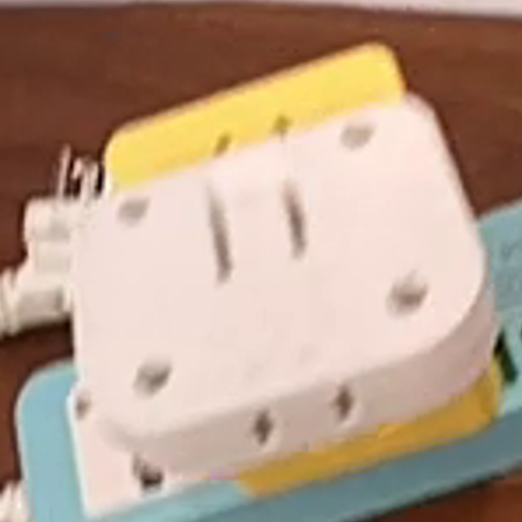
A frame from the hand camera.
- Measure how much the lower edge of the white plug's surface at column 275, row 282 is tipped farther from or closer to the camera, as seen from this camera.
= 34° closer to the camera
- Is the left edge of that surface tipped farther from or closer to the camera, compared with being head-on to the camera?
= farther from the camera
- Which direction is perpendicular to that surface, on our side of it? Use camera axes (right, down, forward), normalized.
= (-0.29, -0.55, -0.78)
